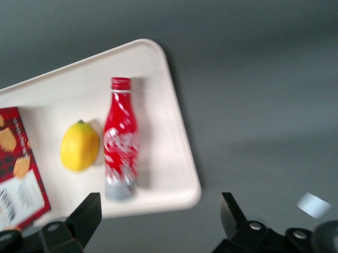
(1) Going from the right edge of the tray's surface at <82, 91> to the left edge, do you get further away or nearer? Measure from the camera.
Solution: Further away
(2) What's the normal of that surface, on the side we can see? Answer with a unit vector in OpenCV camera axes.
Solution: (-0.19, 0.17, -0.97)
